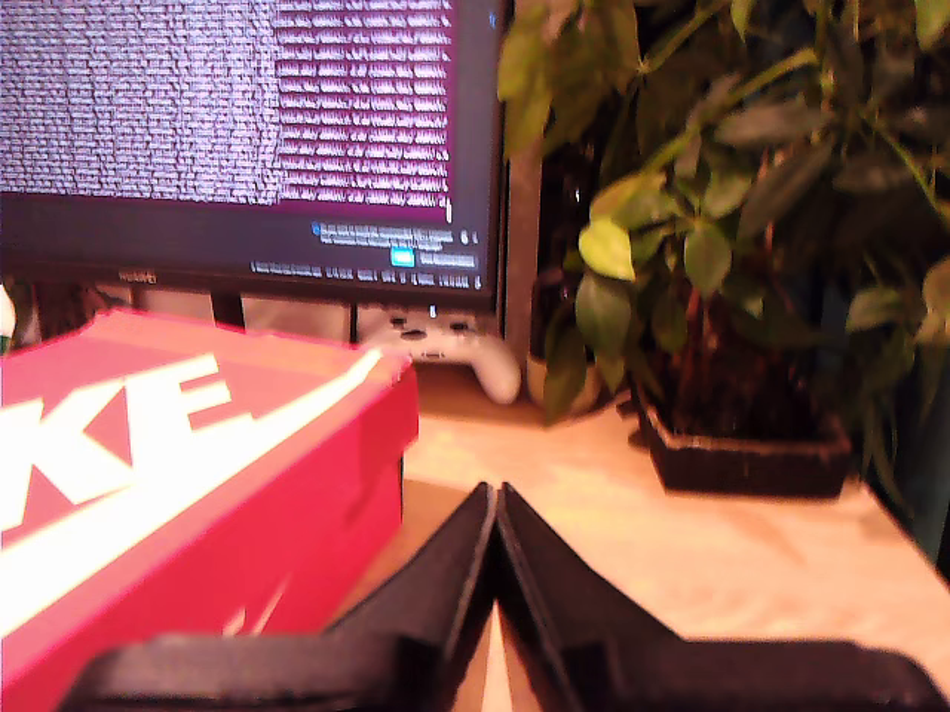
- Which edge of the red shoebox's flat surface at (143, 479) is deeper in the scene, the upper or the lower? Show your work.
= Normal (right, down, forward): [0.01, -0.94, -0.35]
Result: the upper edge
